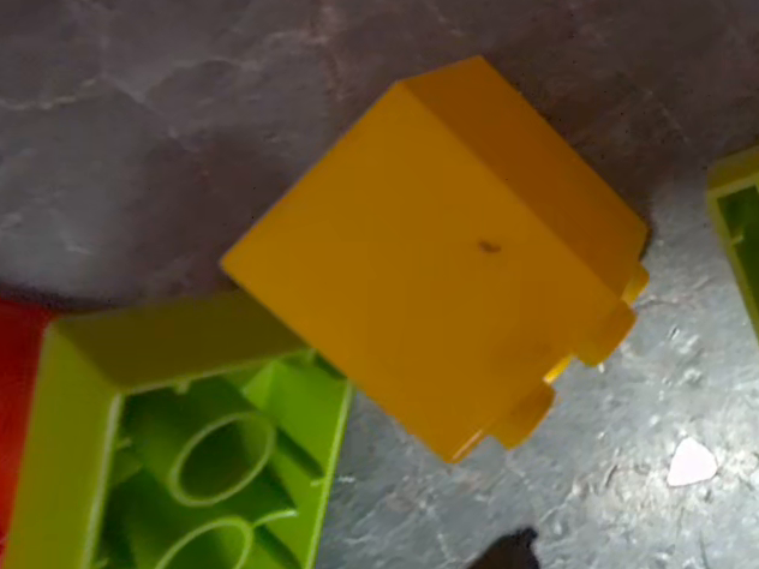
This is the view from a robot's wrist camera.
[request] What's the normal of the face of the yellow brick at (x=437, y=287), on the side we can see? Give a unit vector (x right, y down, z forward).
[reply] x=-0.36, y=0.34, z=-0.87
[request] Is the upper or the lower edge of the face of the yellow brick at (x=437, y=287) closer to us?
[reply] the upper edge
